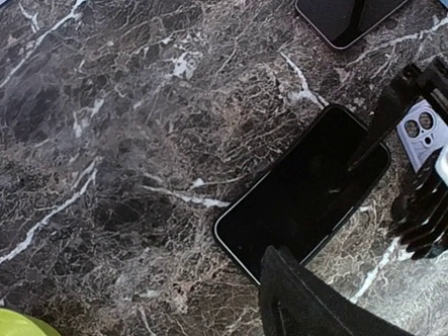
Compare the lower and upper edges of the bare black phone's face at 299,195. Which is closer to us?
The lower edge

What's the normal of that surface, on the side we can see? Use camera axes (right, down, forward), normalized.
(-0.05, -0.22, -0.97)

